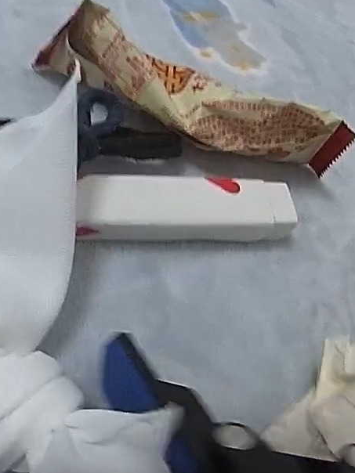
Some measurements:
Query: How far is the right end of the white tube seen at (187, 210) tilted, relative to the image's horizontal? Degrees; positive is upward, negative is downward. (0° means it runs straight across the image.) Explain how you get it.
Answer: Ends: right (297, 215); left (76, 206)
Result: -2
